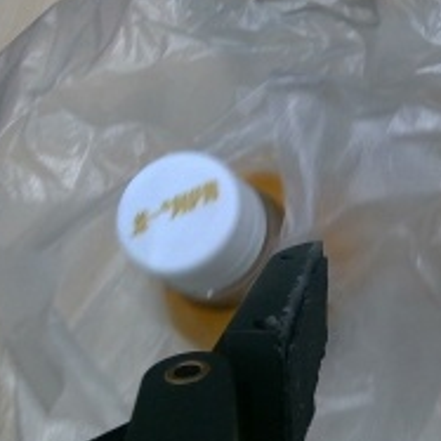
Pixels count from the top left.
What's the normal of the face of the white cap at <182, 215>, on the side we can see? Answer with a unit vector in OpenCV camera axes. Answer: (-0.36, -0.33, -0.87)
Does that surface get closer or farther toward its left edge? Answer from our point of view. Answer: farther
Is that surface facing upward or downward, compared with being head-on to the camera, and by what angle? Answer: up by 22 degrees
